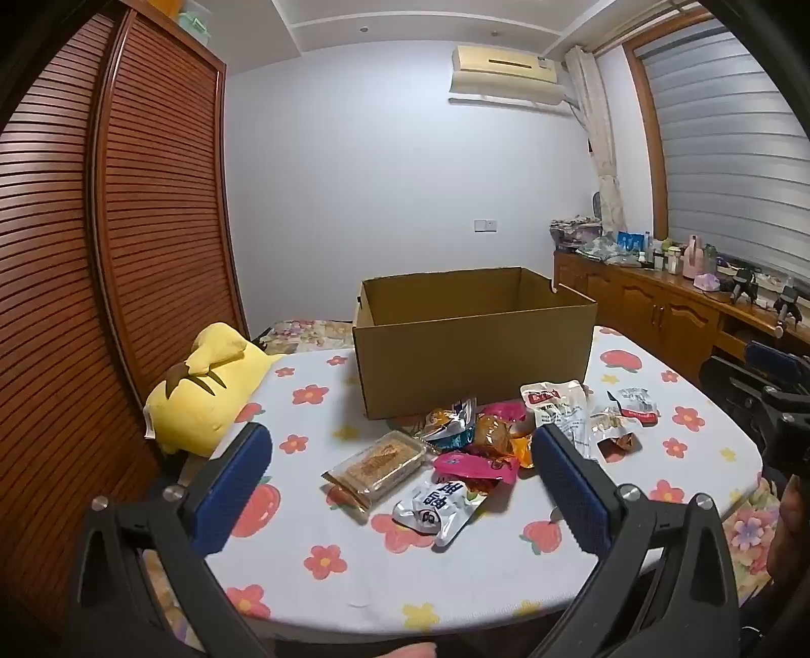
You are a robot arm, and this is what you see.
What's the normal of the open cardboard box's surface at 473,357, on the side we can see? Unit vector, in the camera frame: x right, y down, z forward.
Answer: [0.10, 0.41, -0.91]
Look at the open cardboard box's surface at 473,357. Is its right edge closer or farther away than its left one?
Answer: Farther away
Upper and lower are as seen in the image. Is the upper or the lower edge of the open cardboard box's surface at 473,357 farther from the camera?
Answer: Lower
